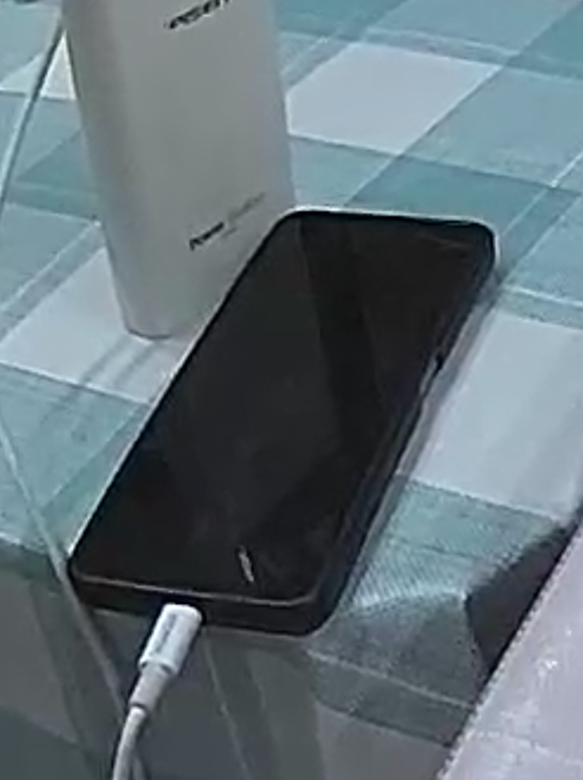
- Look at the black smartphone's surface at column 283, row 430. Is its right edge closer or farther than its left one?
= closer
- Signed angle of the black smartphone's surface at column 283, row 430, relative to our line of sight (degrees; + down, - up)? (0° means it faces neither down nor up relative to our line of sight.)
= -49
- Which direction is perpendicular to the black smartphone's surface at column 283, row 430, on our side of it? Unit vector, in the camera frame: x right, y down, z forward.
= (-0.15, -0.76, -0.63)
